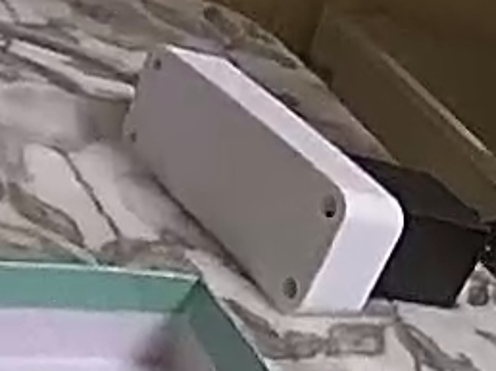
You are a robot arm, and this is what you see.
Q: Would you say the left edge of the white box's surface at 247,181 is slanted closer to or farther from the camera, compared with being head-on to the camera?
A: Farther
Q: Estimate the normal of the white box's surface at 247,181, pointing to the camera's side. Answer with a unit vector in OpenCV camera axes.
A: x=-0.73, y=-0.10, z=-0.68
